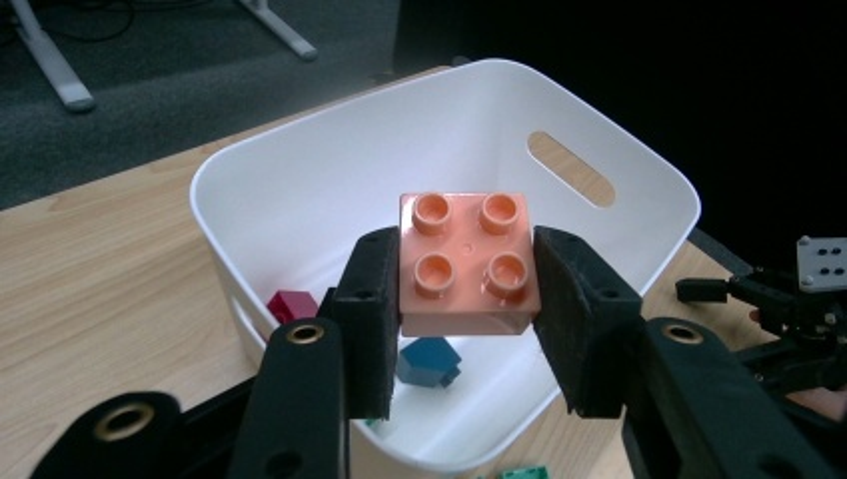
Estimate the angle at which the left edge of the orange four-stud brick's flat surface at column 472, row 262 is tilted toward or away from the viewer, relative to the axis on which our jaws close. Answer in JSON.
{"direction": "none", "degrees": 0}
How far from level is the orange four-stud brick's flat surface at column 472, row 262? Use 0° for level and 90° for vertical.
15 degrees
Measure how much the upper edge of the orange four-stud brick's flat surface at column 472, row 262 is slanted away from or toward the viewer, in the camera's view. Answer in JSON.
{"direction": "away", "degrees": 27}
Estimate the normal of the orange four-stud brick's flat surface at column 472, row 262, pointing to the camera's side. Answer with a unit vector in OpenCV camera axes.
(0.01, -0.49, -0.87)
